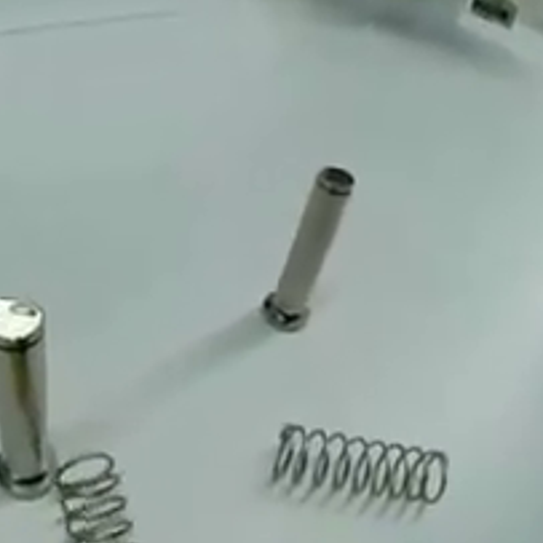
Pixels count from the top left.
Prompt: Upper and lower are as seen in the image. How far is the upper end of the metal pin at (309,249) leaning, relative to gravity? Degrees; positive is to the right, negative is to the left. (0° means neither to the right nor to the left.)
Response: 0

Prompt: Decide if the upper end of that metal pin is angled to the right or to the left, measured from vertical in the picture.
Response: Right

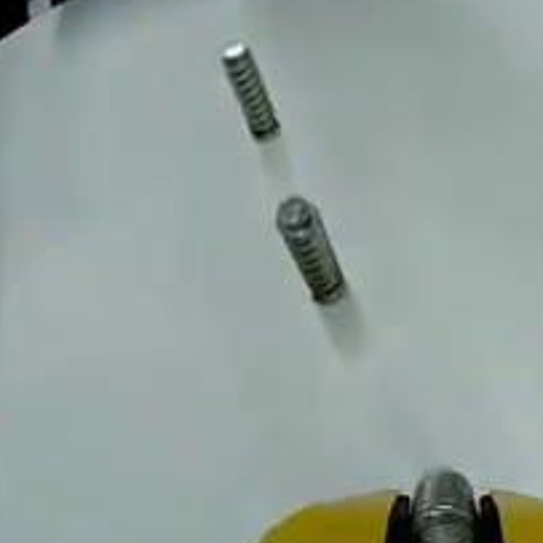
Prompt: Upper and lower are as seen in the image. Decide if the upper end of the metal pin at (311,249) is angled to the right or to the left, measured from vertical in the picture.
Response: Left

